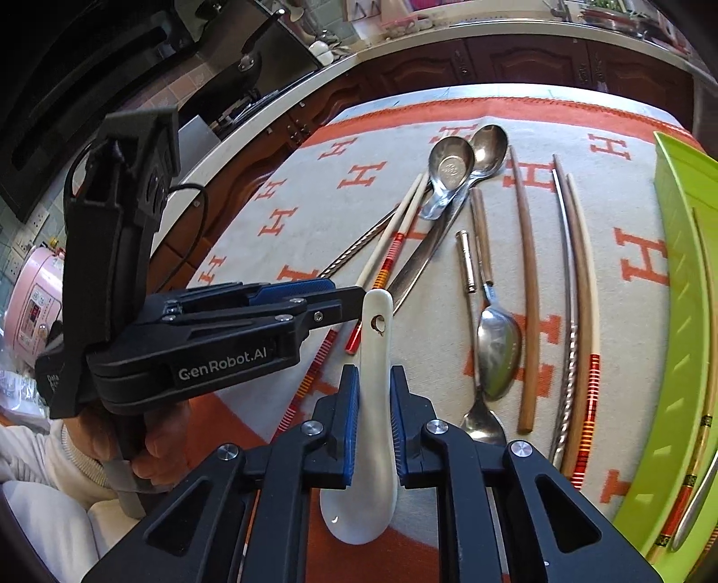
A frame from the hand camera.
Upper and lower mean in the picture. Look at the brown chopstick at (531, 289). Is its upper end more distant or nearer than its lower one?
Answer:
more distant
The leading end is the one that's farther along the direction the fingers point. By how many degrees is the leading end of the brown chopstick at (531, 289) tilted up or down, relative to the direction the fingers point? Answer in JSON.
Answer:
{"direction": "up", "degrees": 49}
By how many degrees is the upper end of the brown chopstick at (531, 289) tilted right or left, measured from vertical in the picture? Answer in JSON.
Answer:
{"direction": "left", "degrees": 3}
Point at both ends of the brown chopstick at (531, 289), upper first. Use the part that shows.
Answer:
(510, 146) and (523, 434)
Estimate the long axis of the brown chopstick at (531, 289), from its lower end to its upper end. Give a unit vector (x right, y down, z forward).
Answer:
(0.28, -0.84, 0.46)
